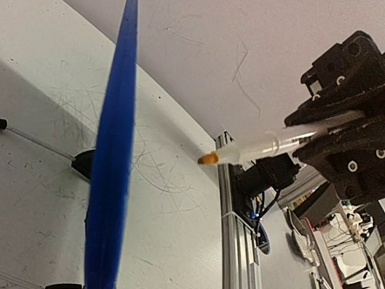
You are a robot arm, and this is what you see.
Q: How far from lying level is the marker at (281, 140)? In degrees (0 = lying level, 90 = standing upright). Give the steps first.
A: Ends: right (362, 113); left (199, 165)
Axis, left to right (right, down, forward): x=0.85, y=-0.21, z=0.48
Up: x=0.74, y=-0.58, z=-0.35
Result: 35°
